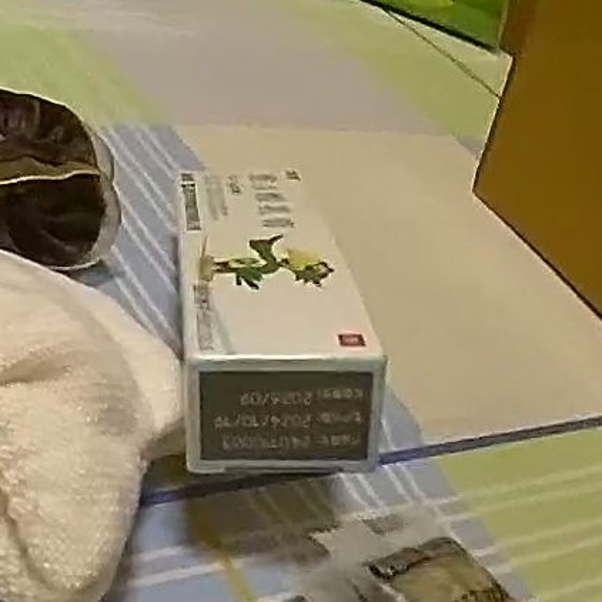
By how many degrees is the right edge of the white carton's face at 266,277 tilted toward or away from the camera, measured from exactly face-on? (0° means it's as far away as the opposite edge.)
2° away
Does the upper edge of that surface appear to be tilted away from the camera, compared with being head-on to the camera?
yes
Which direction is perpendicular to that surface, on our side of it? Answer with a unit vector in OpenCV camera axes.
(0.03, -0.92, -0.39)
